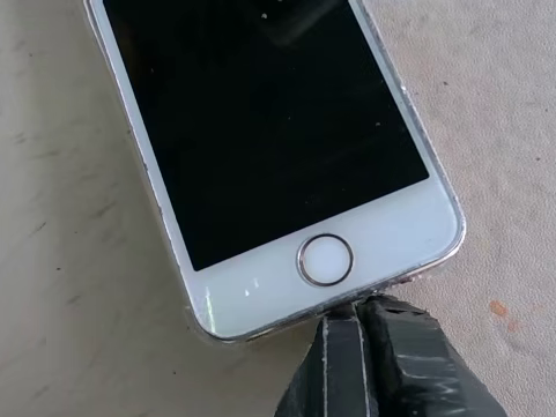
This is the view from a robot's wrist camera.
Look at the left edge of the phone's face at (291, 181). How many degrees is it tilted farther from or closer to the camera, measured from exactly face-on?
4° farther
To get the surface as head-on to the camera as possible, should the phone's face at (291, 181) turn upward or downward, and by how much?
Turn it 21° down
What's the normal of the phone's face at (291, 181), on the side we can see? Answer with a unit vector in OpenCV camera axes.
x=-0.10, y=-0.30, z=-0.95
